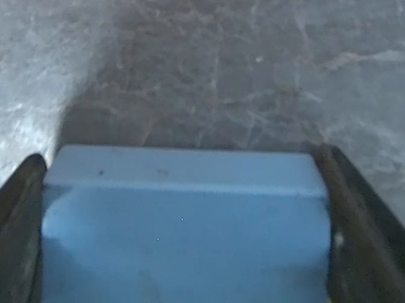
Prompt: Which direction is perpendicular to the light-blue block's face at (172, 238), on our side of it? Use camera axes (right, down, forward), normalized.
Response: x=0.04, y=0.43, z=-0.90

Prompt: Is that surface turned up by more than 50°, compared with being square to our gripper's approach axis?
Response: No

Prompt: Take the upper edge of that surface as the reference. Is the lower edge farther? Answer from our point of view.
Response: Yes

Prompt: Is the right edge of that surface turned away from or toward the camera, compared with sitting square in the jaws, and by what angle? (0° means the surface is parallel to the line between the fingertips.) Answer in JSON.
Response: {"direction": "none", "degrees": 0}

